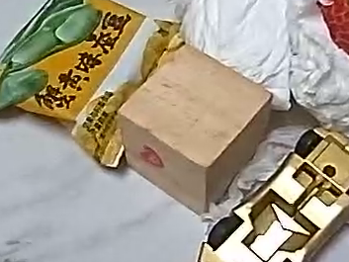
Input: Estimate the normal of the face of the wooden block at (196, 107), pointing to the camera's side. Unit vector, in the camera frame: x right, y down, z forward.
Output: (-0.04, -0.52, -0.85)
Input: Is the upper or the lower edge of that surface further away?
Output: upper
